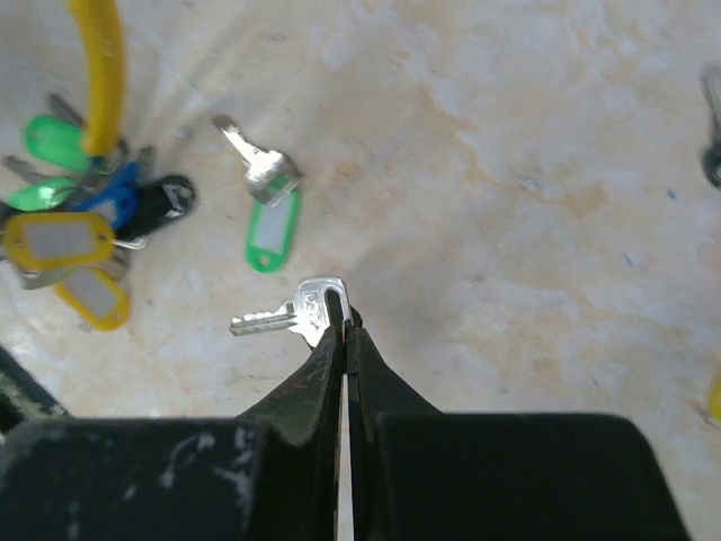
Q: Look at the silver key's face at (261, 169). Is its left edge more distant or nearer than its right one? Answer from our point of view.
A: More distant
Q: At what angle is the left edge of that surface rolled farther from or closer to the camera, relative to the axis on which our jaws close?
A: Farther from the camera by 9°
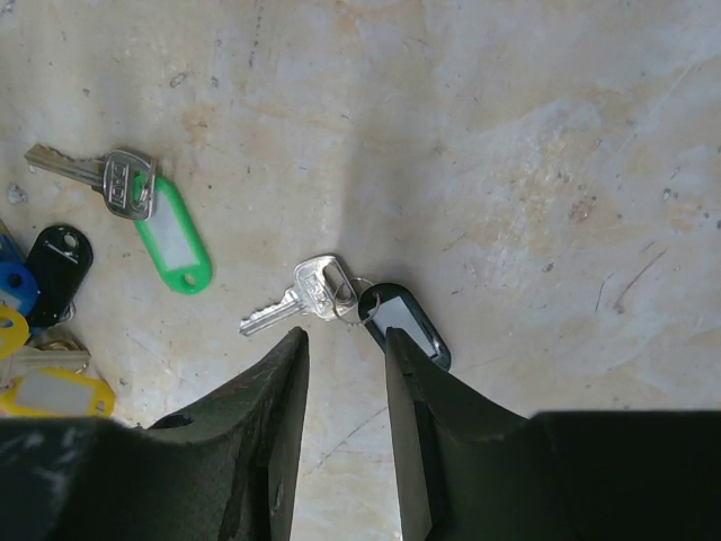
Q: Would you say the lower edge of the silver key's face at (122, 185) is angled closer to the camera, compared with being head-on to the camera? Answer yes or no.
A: No
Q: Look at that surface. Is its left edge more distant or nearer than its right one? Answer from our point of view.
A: More distant
